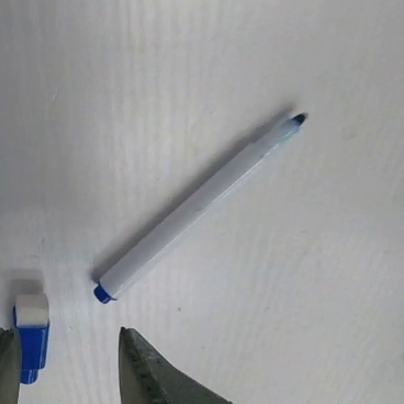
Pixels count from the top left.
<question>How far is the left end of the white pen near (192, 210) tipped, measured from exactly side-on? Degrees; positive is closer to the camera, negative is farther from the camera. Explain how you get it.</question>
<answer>Ends: left (96, 297); right (302, 110)
Axis, right to left (right, down, forward): [-0.73, 0.67, 0.13]
Result: -10</answer>
